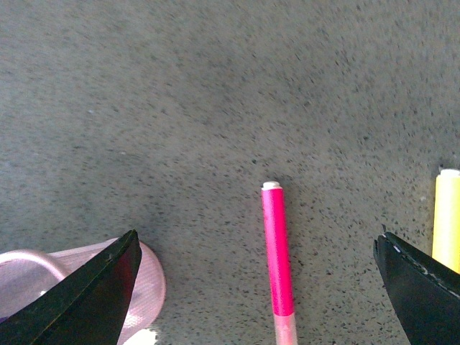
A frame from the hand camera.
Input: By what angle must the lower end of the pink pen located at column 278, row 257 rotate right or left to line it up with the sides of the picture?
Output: Turn it left by 6 degrees
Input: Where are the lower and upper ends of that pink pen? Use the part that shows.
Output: column 286, row 344 and column 270, row 181
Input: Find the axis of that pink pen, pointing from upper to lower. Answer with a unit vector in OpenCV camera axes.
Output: x=0.08, y=0.99, z=-0.13
